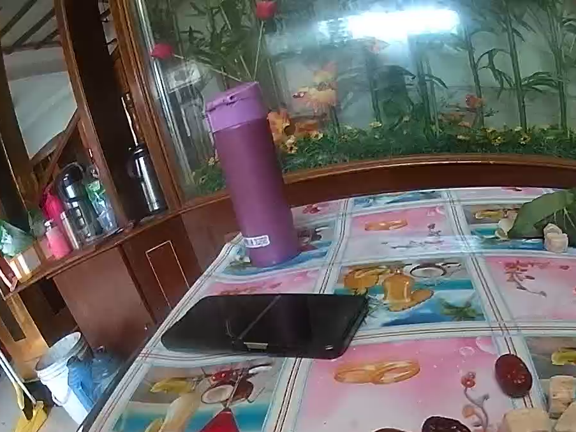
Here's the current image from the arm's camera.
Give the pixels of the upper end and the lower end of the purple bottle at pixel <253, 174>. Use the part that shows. <229, 87> and <278, 263>
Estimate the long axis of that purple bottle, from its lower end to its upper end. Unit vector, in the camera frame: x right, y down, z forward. (-0.25, -0.94, -0.23)
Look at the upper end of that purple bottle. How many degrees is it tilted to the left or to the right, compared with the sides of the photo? 16 degrees left.
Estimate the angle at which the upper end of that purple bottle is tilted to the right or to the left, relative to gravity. 0 degrees.
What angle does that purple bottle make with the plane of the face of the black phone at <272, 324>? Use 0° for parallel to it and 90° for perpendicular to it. 87 degrees.
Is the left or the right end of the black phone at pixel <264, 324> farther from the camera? Left.
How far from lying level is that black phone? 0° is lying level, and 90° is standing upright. 3 degrees.
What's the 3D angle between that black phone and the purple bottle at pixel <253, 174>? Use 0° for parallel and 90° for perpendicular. 87 degrees.
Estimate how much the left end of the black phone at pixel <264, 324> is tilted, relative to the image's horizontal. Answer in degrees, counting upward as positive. 0
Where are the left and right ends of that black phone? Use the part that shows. <161, 327> and <368, 327>
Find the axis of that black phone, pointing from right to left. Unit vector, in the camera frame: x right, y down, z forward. (-0.90, 0.08, 0.43)
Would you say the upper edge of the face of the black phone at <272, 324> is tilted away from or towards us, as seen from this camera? Away.
